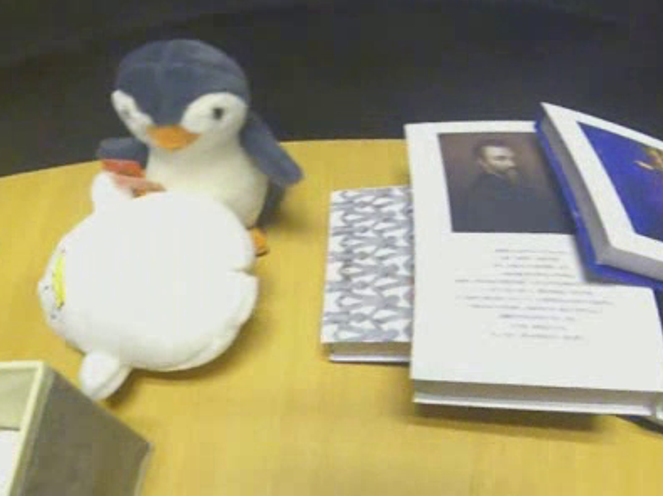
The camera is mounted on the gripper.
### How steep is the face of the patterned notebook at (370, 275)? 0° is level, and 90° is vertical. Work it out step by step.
Normal (right, down, forward): (-0.24, -0.67, -0.70)
Up: (-0.14, -0.62, -0.78)
Result: 8 deg

